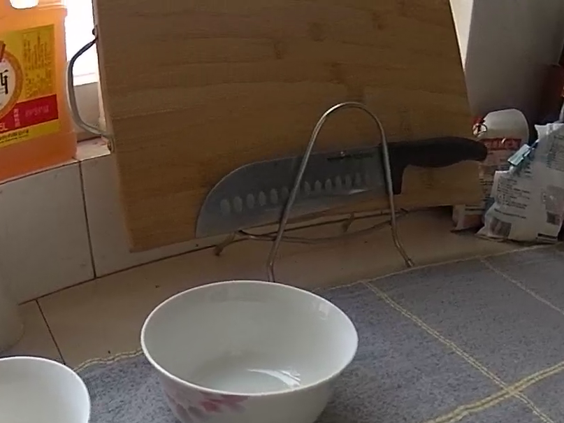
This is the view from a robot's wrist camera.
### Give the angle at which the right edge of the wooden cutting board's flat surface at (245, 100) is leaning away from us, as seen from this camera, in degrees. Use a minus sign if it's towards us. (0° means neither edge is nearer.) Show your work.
Normal (right, down, forward): (0.50, -0.09, -0.86)
Result: 27

